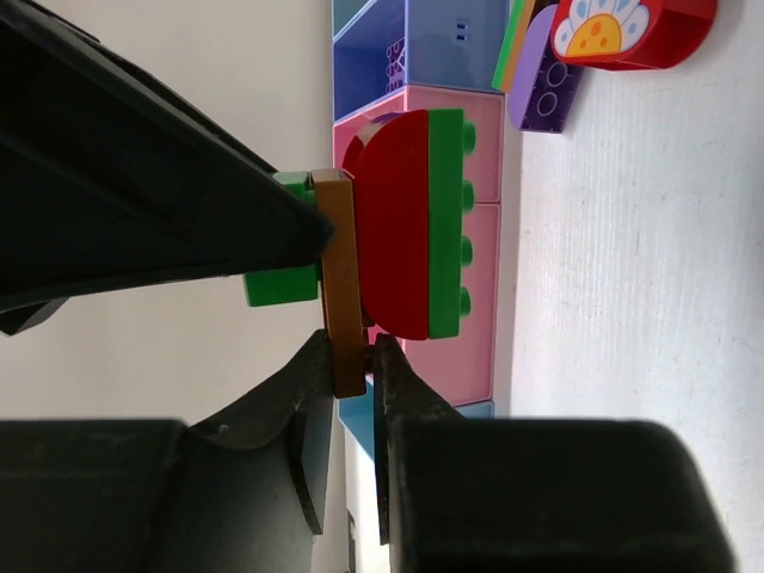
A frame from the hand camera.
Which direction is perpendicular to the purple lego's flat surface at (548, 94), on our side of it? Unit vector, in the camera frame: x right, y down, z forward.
(0.36, 0.55, -0.76)
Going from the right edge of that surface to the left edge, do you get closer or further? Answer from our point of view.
closer
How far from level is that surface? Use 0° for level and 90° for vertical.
90 degrees
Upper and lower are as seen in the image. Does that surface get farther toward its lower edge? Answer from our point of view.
yes
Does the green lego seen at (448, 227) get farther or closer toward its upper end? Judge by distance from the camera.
closer
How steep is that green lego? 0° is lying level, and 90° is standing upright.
9 degrees
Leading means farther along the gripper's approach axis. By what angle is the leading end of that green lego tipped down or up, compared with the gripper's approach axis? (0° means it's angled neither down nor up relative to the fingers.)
68 degrees up
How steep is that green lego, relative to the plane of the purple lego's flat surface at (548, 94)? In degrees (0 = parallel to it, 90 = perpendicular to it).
9 degrees
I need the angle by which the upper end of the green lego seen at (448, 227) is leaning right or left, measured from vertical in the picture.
1 degree right
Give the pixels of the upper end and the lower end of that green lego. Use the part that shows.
(450, 109) and (446, 338)
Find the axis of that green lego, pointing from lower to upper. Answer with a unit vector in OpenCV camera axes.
(-0.05, -0.88, -0.47)
